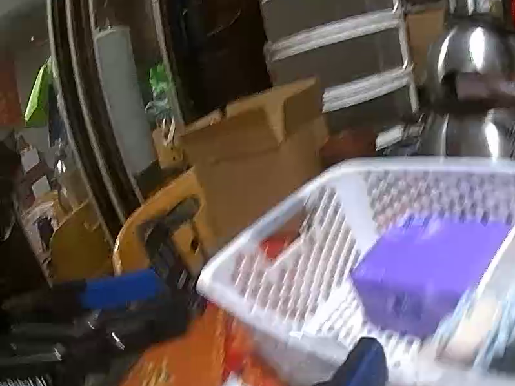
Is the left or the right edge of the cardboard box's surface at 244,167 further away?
left

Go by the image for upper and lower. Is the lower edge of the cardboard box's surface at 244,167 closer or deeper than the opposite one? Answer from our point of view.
deeper

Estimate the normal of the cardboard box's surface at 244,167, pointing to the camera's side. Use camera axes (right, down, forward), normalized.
[-0.56, 0.51, -0.65]

